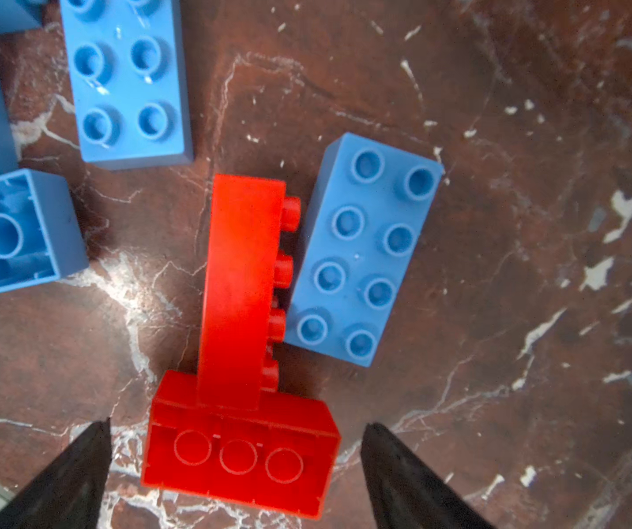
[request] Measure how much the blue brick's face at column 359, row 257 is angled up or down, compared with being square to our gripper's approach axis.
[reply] up by 17 degrees
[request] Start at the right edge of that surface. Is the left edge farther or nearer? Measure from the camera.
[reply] nearer
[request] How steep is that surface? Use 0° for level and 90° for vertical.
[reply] 1 degree
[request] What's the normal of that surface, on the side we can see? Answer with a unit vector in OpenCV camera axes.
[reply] x=0.23, y=0.17, z=-0.96
